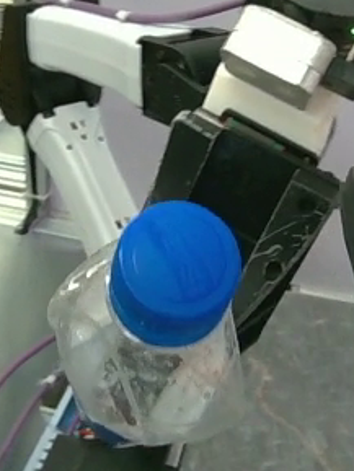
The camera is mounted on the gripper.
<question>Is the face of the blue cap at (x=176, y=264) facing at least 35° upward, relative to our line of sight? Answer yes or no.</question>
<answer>no</answer>
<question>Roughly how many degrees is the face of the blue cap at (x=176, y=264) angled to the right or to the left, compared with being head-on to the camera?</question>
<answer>to the left by 1°</answer>
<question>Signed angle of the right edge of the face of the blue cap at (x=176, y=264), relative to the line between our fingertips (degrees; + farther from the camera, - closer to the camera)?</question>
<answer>-2</answer>
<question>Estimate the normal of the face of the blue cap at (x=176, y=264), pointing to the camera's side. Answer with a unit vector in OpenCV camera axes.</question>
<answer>[-0.01, -0.37, -0.93]</answer>
